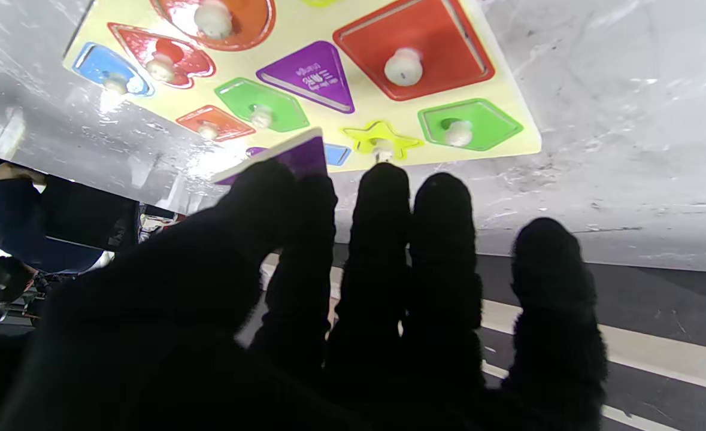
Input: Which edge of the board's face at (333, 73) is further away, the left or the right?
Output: the left edge
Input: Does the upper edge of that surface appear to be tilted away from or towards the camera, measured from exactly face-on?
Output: towards
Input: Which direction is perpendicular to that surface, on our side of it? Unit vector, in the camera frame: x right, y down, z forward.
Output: x=-0.20, y=0.95, z=-0.24
